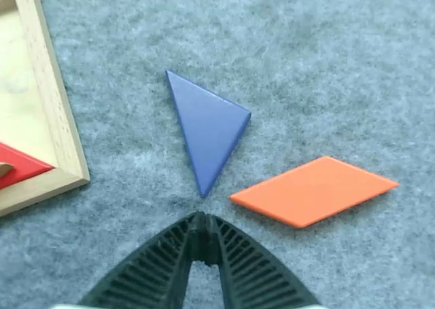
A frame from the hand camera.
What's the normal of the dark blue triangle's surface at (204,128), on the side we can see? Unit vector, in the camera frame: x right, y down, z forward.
(-0.04, -0.26, -0.96)
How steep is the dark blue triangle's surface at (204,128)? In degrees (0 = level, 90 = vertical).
1°
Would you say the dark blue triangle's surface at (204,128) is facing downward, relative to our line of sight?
no
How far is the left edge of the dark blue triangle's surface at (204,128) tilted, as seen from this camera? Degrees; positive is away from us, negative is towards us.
5
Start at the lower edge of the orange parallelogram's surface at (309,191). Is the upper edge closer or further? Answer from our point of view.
further
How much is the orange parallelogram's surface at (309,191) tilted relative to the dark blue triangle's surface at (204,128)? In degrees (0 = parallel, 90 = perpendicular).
1°
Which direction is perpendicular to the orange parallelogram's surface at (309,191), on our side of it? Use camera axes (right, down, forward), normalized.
(-0.05, -0.28, -0.96)
